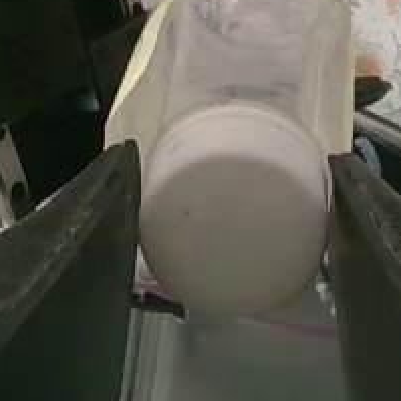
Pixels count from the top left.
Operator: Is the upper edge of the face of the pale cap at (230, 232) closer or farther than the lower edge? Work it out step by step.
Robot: Normal (right, down, forward): x=-0.09, y=0.25, z=-0.97
Result: Closer.
